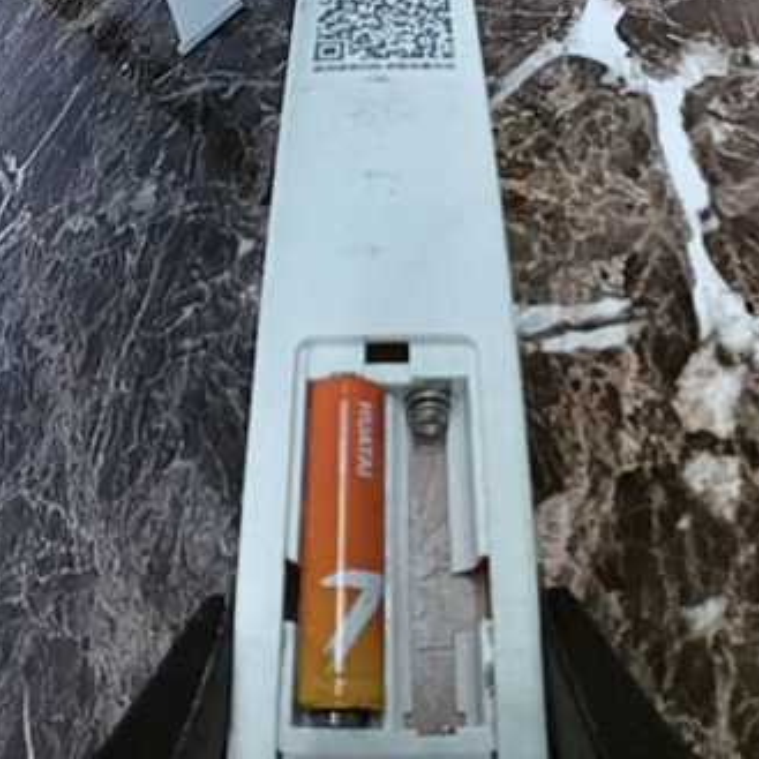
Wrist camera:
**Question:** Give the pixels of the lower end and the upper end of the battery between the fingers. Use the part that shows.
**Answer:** (338, 725) and (345, 376)

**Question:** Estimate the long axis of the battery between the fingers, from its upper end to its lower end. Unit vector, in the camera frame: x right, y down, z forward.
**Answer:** x=0.00, y=0.90, z=-0.43

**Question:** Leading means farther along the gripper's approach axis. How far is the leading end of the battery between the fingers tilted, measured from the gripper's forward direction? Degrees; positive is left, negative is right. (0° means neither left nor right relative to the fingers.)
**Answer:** -1

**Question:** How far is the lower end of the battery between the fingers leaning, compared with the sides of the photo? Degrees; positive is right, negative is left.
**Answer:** -1

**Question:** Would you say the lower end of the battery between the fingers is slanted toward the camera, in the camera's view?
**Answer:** yes

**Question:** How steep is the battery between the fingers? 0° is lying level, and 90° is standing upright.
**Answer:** 1 deg

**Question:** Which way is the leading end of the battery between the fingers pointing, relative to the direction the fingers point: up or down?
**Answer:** up

